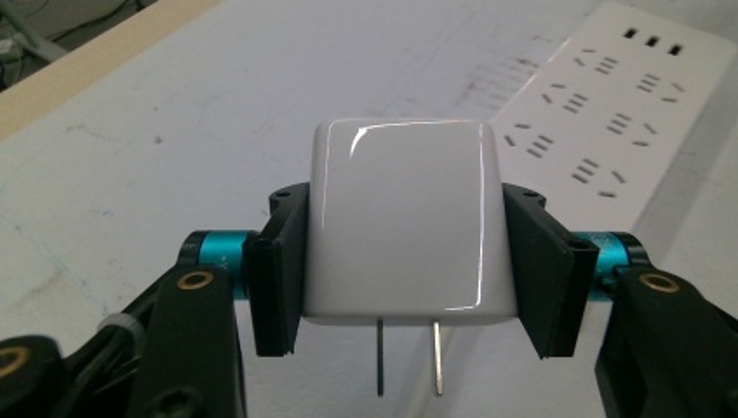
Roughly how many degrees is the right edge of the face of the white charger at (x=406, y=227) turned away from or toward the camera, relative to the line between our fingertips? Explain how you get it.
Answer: Normal (right, down, forward): (-0.10, -0.25, -0.96)
Line between the fingertips: (1.00, 0.00, 0.00)
Result: Toward by 5 deg.
